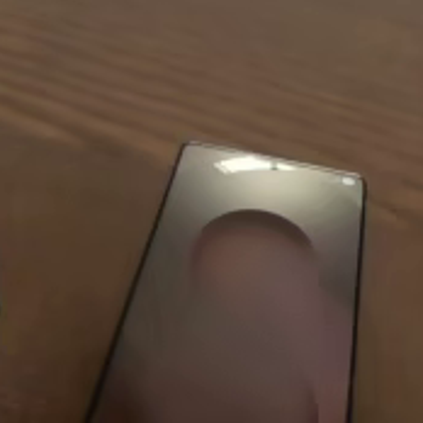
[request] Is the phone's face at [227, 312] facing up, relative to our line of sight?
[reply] Yes
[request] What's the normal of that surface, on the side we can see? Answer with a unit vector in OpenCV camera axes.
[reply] x=0.11, y=-0.65, z=-0.75
